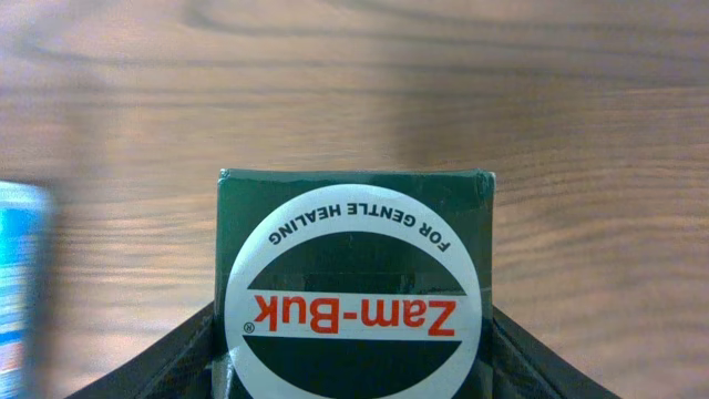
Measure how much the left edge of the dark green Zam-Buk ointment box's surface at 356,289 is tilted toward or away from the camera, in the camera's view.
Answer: 1° toward the camera.
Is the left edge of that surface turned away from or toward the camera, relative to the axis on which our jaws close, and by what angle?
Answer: 0°.
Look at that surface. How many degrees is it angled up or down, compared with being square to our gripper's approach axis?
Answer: 28° up.
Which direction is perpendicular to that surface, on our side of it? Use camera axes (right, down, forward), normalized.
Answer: [0.01, -0.05, -1.00]
